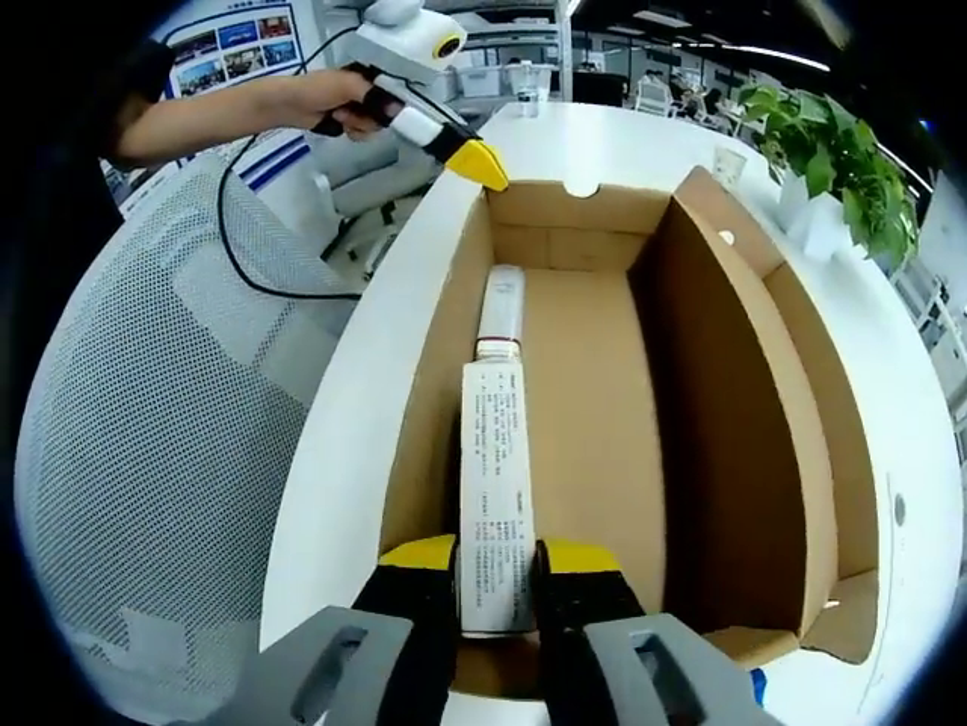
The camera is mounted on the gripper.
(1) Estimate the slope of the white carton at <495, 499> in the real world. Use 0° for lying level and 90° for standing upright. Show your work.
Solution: Ends: lower <498, 636>; upper <493, 360>
Axis, upper to lower (right, down, forward): [-0.01, 0.81, -0.59]
Up: [-0.12, -0.59, -0.80]
Result: 1°.
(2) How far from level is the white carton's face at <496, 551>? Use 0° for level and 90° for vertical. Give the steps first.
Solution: Normal (right, down, forward): [-0.02, -0.60, -0.80]
Up: [-0.12, -0.59, -0.80]
Result: 6°.
